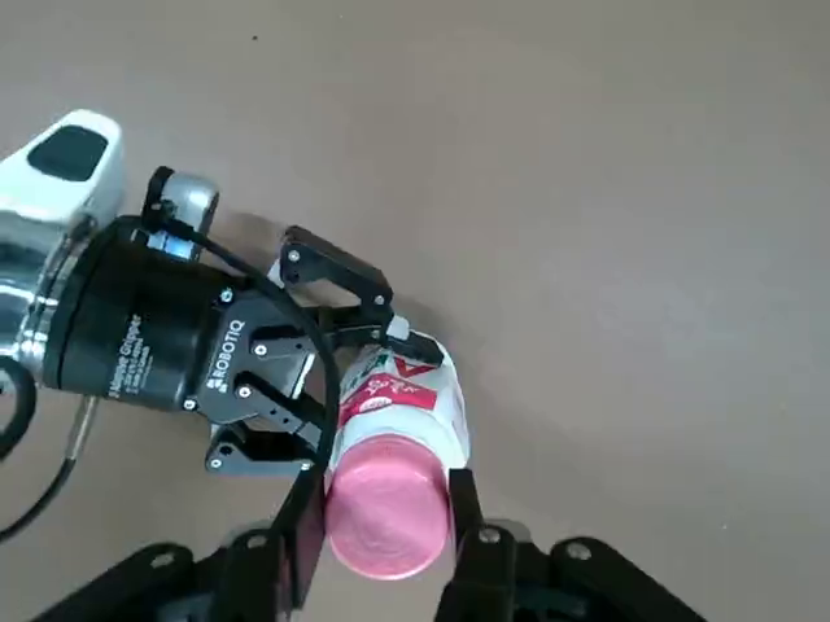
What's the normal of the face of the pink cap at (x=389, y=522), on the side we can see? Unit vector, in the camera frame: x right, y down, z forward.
x=-0.01, y=-0.05, z=-1.00
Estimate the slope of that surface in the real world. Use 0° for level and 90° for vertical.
3°
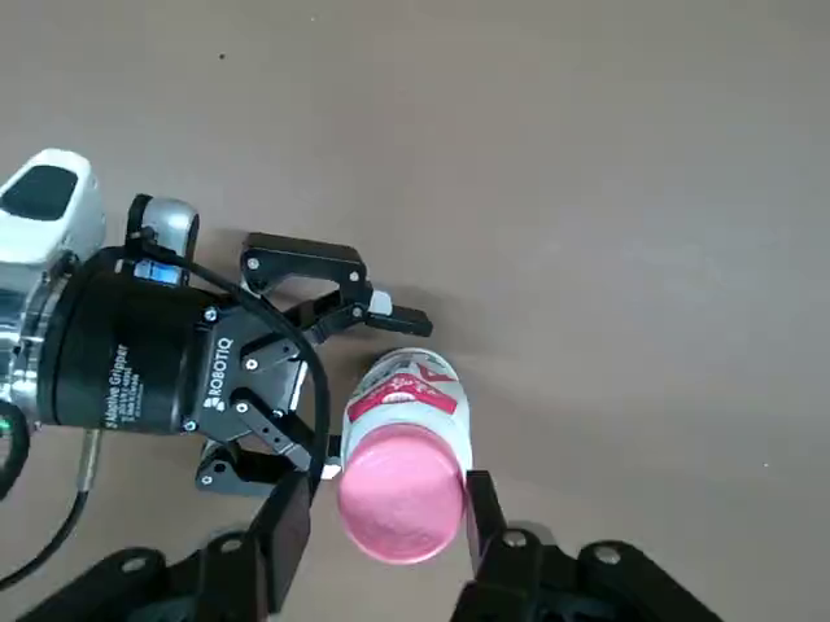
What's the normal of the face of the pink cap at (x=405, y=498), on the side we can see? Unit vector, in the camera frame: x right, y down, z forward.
x=-0.04, y=-0.18, z=-0.98
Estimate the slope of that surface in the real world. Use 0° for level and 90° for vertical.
11°
